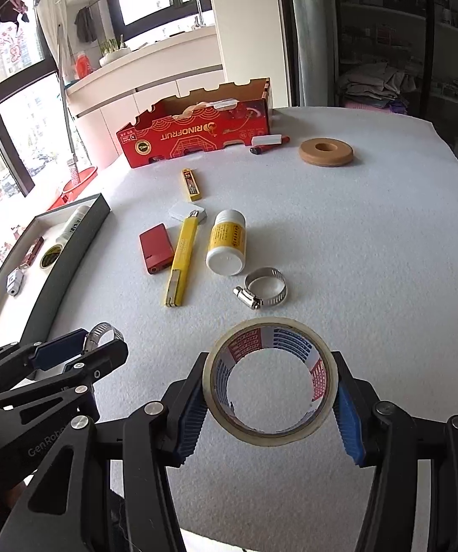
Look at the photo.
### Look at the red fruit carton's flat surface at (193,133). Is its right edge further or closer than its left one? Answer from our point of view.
Closer

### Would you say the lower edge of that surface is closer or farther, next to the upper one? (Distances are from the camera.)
Farther

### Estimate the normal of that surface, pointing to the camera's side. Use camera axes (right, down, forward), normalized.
(-0.11, 0.80, -0.59)

